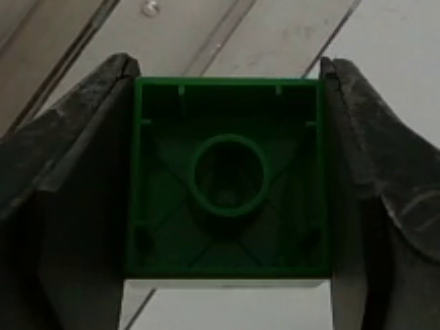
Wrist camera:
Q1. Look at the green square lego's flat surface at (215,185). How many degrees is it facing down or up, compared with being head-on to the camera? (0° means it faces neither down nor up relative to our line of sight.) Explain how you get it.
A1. Normal (right, down, forward): [-0.03, -0.27, -0.96]
Result: 14° up

